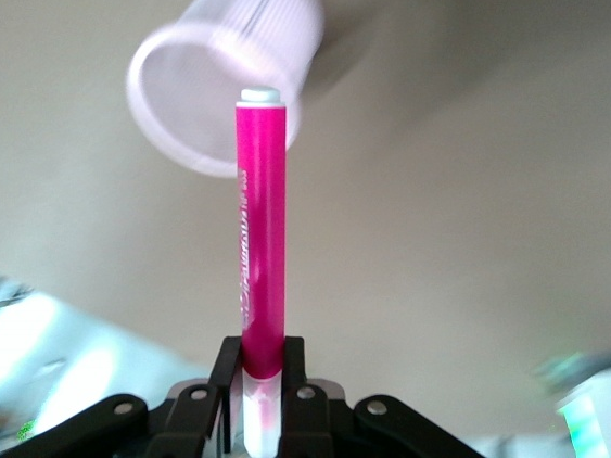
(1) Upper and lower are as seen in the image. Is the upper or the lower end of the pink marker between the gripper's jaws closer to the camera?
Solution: the upper end
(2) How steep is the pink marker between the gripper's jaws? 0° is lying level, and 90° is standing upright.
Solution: 33 degrees
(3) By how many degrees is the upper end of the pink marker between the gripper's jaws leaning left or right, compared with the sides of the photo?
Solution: 1 degree left
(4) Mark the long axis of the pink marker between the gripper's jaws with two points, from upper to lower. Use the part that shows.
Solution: (260, 87) and (264, 457)
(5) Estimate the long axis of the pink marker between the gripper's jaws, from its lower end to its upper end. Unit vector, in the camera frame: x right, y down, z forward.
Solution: [0.02, -0.94, -0.35]
